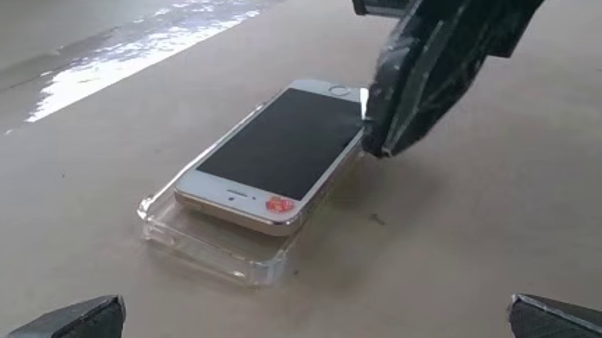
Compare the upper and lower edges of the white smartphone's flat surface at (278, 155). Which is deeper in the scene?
The upper edge

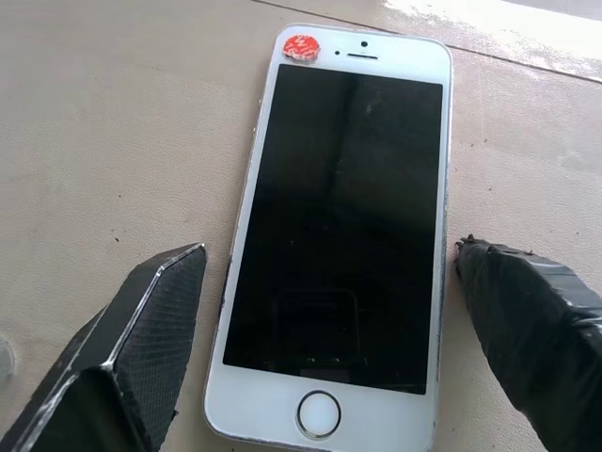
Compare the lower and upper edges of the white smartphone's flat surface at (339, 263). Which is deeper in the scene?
The upper edge

